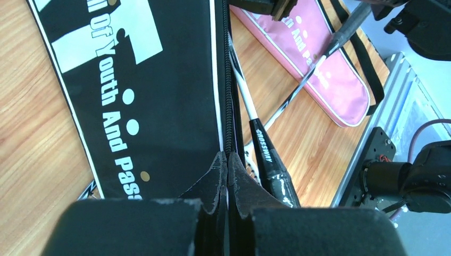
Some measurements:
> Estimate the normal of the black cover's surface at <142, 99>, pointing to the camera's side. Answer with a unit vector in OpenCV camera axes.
[-0.41, 0.09, -0.91]
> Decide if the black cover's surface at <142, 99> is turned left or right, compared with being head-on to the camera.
left
